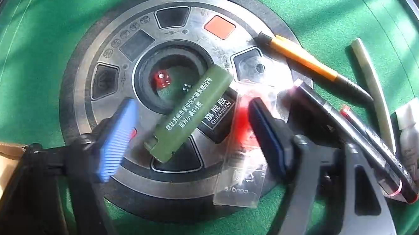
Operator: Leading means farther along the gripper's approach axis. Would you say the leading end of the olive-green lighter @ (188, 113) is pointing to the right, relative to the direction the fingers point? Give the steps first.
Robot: Ends: upper (225, 69); lower (150, 155)
Axis, lower to upper (right, down, forward): (0.62, -0.77, 0.16)
Fingers: (-0.09, -0.58, 0.81)
Result: yes
